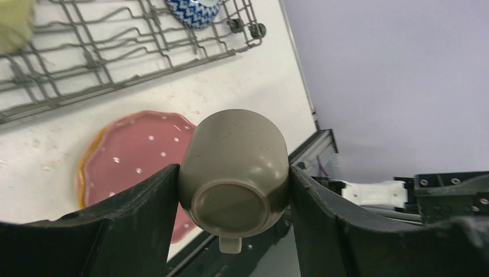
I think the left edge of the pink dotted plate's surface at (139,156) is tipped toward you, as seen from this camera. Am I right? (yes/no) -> Yes.
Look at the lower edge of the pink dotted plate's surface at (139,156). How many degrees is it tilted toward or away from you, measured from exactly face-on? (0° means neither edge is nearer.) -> Away from me by 3 degrees.
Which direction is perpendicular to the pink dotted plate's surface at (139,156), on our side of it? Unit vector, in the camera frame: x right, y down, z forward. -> (0.67, 0.00, -0.74)
